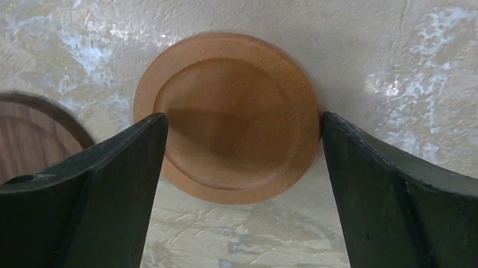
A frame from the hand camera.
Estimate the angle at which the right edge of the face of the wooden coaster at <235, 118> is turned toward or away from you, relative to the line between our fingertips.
8 degrees toward me
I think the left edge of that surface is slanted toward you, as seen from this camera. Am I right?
no
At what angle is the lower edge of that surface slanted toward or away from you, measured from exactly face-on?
26 degrees away from me
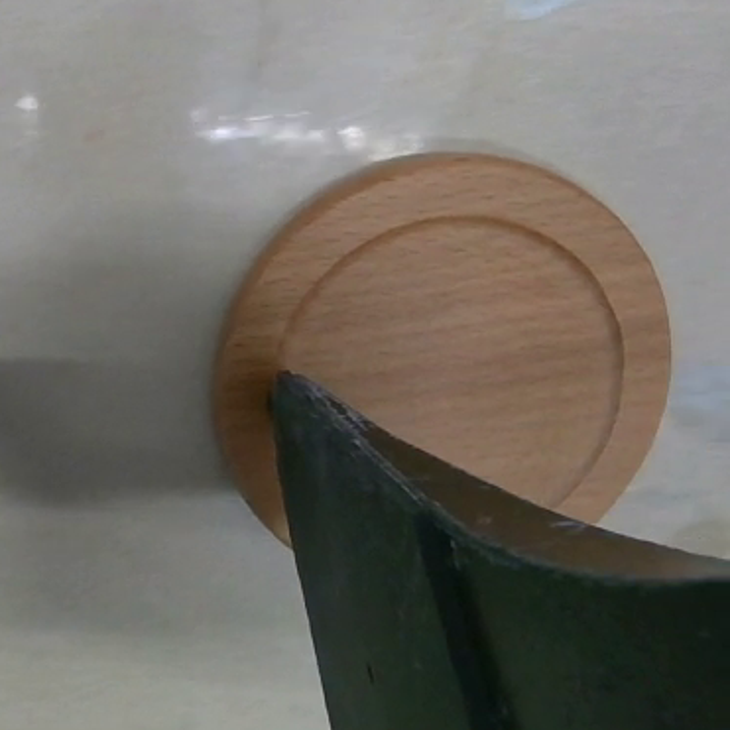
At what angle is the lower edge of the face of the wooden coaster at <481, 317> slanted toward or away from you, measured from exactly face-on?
14 degrees away from me
